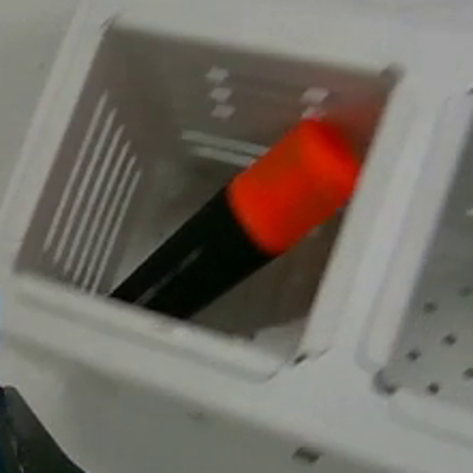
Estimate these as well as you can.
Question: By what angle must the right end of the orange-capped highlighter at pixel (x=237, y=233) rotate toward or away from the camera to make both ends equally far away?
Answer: turn it away from the camera by 25 deg

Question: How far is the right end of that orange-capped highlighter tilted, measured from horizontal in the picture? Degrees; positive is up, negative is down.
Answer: 40

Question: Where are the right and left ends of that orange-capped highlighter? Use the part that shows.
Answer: (x=350, y=140) and (x=134, y=319)

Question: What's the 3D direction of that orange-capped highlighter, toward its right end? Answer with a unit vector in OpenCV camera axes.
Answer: (0.69, -0.59, -0.42)

